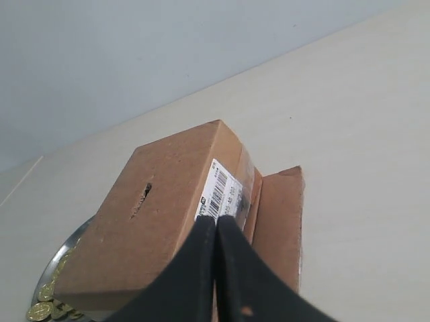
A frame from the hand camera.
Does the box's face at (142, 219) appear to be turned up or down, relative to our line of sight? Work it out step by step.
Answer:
Normal (right, down, forward): (-0.51, -0.68, -0.52)
Result: Up
